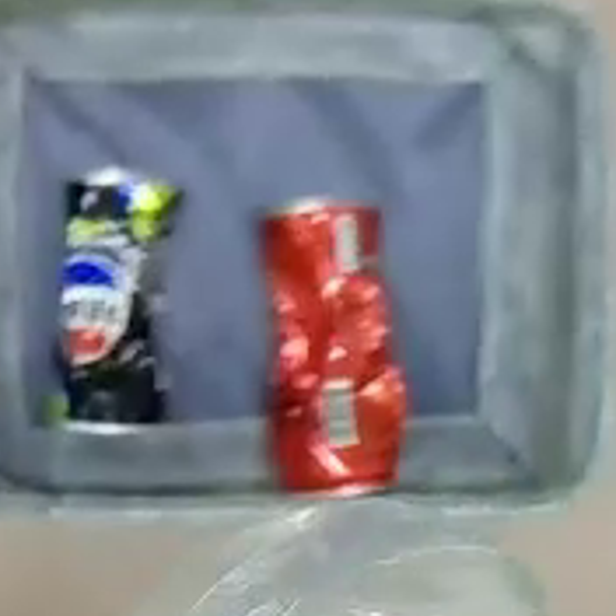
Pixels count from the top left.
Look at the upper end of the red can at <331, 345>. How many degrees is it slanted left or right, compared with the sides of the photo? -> left by 6 degrees
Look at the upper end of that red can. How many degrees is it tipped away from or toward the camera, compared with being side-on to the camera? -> toward the camera by 5 degrees
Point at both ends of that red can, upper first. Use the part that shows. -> <316, 200> and <346, 491>
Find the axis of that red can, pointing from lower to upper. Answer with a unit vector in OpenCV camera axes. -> (-0.11, -0.99, -0.05)
